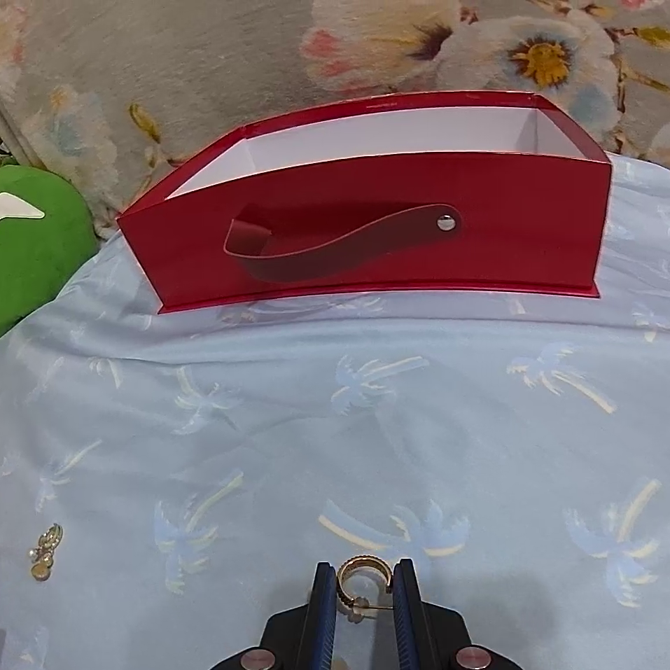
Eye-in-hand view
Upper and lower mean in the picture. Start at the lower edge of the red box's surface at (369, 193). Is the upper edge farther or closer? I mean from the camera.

Closer

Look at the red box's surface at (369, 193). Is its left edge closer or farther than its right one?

Farther

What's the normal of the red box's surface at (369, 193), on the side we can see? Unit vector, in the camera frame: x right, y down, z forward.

[-0.21, 0.66, -0.73]

